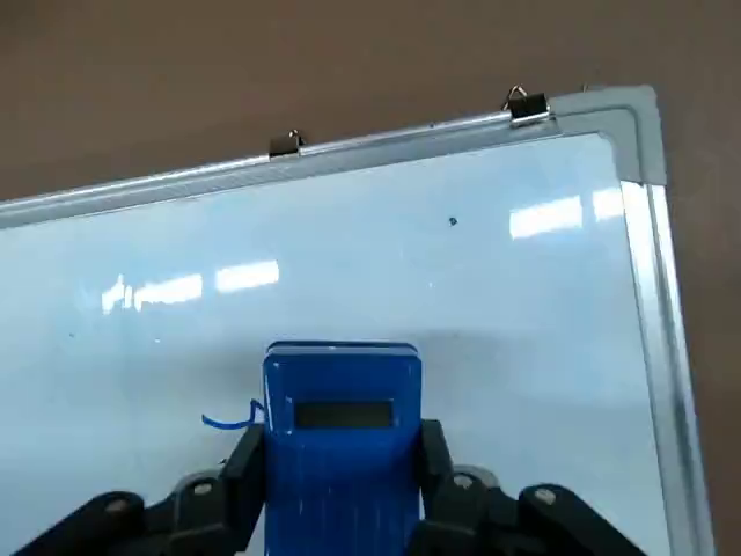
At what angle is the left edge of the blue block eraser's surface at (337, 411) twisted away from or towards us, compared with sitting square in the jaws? 3° towards us
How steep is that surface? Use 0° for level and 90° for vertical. 13°
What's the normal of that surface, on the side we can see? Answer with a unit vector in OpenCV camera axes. [0.05, -0.03, -1.00]
